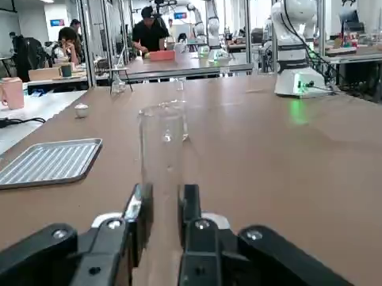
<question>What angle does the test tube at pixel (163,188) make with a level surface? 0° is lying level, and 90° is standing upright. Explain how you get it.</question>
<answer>Ends: upper (161,103); lower (166,285)
Axis, lower to upper (right, down, forward): x=-0.02, y=-0.99, z=-0.17
Up: x=-0.07, y=-0.94, z=-0.34
Result: 79 deg.</answer>
